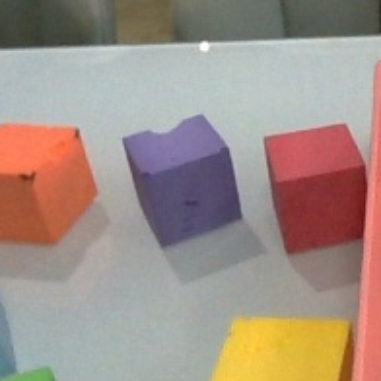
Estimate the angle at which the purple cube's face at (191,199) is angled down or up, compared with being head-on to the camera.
33° down.

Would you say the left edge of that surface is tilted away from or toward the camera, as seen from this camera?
Toward.

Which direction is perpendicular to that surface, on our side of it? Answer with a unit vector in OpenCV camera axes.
[0.28, 0.52, -0.81]

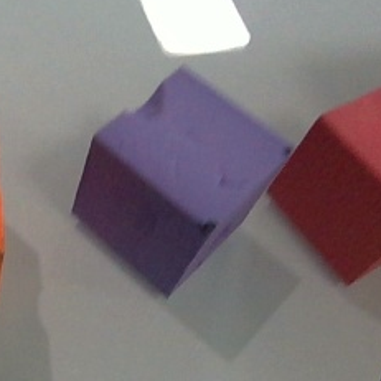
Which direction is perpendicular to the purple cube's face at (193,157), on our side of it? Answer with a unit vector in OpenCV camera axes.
[0.28, -0.55, -0.78]

